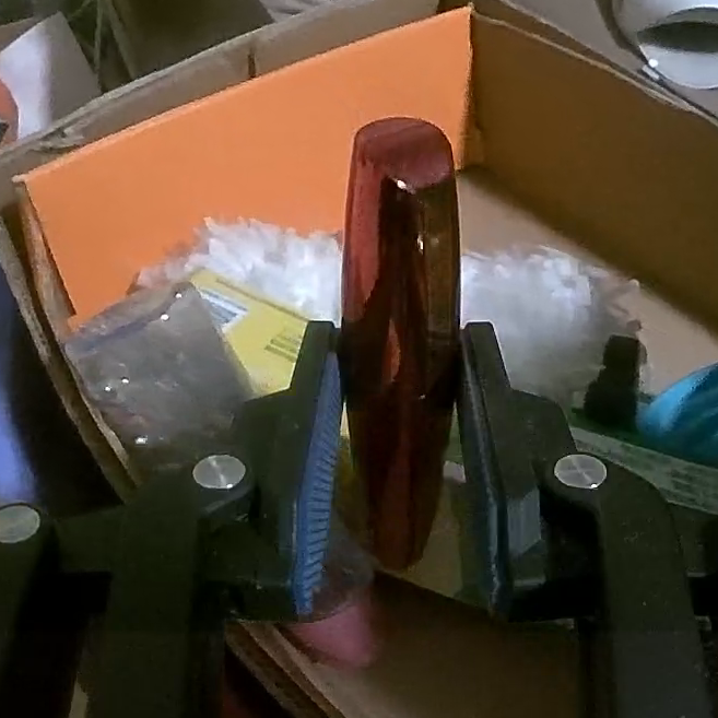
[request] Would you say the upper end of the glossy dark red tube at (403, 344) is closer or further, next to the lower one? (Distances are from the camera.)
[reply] Closer.
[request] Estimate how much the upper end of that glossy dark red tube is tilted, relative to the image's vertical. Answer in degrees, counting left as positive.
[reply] -2
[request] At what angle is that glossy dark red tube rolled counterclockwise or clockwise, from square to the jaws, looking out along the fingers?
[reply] Clockwise by 1°.
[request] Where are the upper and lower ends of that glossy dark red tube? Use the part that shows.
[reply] (410, 118) and (395, 568)
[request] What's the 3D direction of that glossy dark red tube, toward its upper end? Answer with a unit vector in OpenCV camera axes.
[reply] (0.00, -0.87, -0.50)
